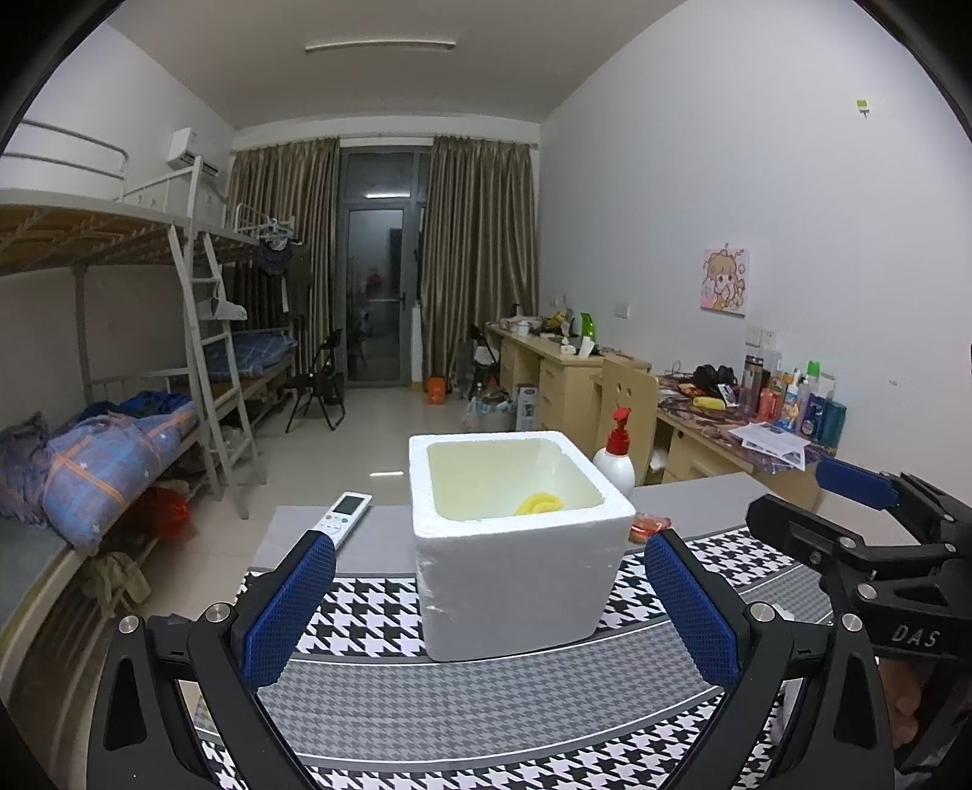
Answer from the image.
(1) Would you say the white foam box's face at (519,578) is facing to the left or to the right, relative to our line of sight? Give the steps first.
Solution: Normal (right, down, forward): (0.20, 0.28, -0.94)
Result: to the right
